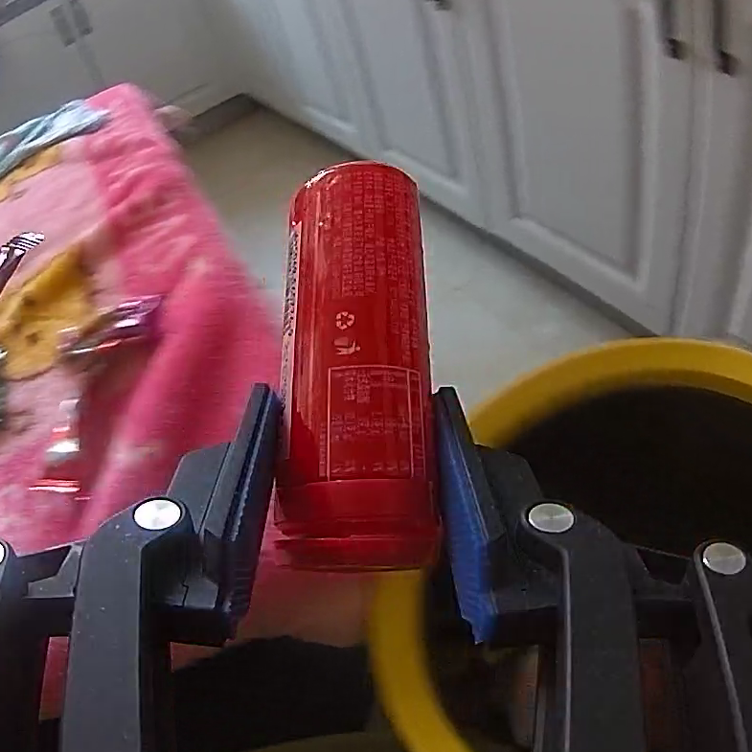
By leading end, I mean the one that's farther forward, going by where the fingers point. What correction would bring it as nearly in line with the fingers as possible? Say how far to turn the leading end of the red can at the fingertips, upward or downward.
turn it 43° downward
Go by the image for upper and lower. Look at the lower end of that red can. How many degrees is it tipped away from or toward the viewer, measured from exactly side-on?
25° toward the viewer
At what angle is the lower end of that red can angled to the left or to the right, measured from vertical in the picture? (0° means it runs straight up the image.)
0°
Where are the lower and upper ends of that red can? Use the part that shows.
(354, 570) and (354, 162)
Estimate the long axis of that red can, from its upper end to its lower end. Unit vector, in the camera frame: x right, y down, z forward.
(0.02, 0.93, -0.36)
